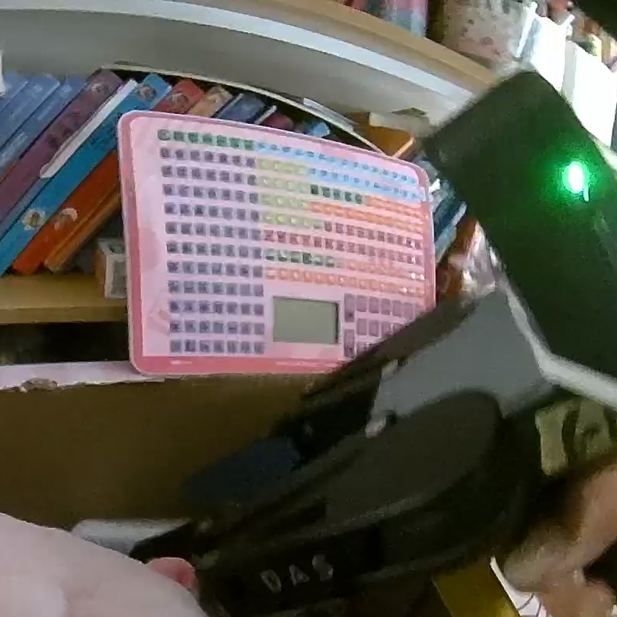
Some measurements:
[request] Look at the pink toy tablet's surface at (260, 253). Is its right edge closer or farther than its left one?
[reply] farther
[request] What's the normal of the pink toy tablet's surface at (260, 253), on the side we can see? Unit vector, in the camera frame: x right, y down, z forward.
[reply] [0.53, 0.00, -0.85]
